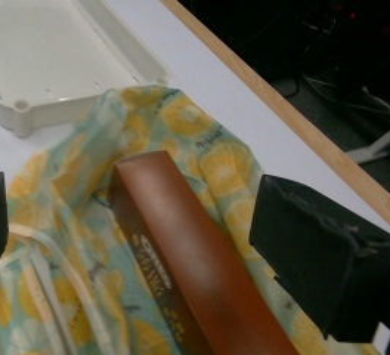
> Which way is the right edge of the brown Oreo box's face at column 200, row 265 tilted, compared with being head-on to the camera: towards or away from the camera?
away
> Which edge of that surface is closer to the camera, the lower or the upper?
the lower edge
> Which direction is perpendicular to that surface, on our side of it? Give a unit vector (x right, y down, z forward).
(0.34, -0.58, -0.74)
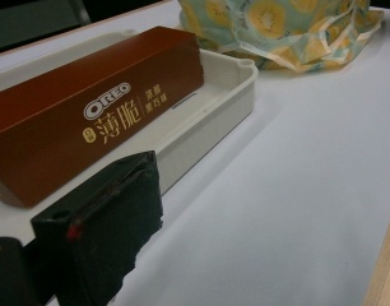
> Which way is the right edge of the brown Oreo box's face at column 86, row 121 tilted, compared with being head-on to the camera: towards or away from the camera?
away
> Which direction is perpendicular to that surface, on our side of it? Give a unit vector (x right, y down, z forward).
(0.73, 0.31, -0.61)
